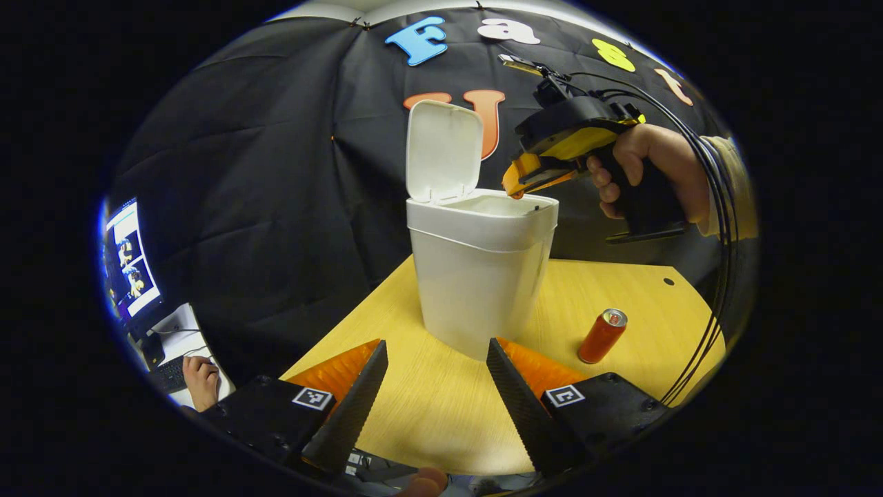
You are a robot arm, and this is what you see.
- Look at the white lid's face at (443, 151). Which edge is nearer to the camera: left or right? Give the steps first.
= Normal (right, down, forward): (0.73, 0.33, -0.60)
Result: the left edge
